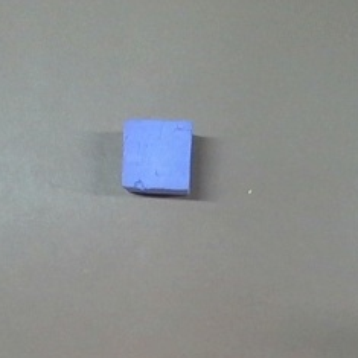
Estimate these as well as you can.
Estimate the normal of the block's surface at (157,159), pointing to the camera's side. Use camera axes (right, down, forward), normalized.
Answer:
x=-0.04, y=-0.09, z=-1.00
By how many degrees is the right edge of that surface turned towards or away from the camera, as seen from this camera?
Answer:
4° towards the camera.
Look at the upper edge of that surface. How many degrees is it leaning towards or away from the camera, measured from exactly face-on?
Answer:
7° away from the camera.
